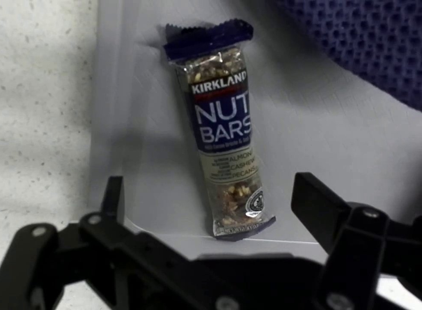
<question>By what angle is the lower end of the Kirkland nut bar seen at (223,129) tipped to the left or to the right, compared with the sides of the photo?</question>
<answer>right by 11 deg</answer>
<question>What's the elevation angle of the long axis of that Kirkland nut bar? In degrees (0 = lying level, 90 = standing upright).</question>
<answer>1 deg</answer>
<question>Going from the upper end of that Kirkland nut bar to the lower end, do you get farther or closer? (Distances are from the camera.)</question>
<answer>farther</answer>
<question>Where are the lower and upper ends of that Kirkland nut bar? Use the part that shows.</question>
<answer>(243,239) and (202,16)</answer>
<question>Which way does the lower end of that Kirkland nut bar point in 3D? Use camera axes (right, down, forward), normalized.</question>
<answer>x=0.18, y=0.84, z=0.51</answer>
